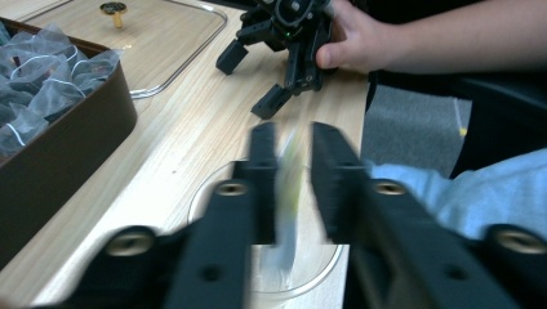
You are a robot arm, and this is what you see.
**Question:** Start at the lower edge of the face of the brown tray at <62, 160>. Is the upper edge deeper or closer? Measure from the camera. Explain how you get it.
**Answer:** Normal (right, down, forward): x=0.95, y=0.30, z=-0.12
Result: Closer

